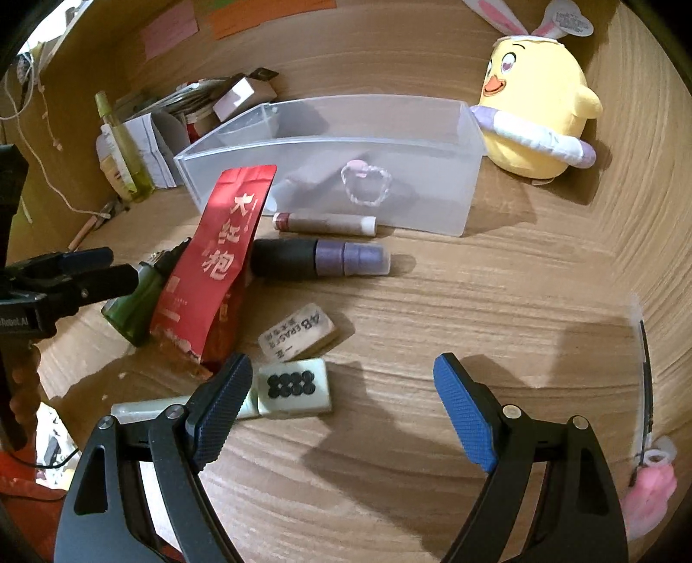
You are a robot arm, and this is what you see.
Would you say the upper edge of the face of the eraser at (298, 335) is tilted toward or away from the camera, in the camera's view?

away from the camera

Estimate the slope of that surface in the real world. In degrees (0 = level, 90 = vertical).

1°

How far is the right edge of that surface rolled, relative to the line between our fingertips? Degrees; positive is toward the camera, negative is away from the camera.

7

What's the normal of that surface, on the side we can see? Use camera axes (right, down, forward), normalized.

(-0.10, -0.63, -0.77)

